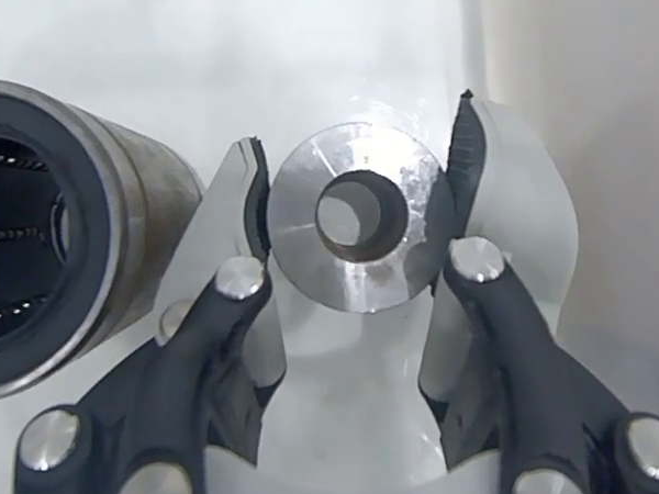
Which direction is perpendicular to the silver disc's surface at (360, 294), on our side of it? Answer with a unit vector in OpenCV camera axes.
(-0.07, -0.04, -1.00)

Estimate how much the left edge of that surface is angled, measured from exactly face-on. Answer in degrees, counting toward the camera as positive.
0

